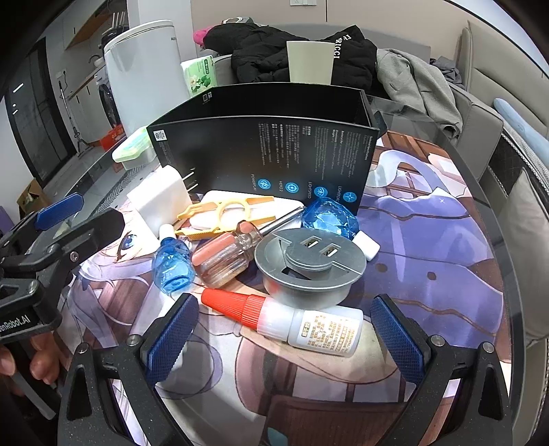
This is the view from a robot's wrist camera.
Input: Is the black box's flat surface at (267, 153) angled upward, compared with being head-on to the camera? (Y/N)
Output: N
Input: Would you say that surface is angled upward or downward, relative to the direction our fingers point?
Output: downward
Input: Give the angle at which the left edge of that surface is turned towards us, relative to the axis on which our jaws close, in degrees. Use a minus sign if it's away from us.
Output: -14
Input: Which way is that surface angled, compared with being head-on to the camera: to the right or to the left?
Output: to the left
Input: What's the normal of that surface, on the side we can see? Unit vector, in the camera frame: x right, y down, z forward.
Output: (-0.27, 0.73, -0.62)
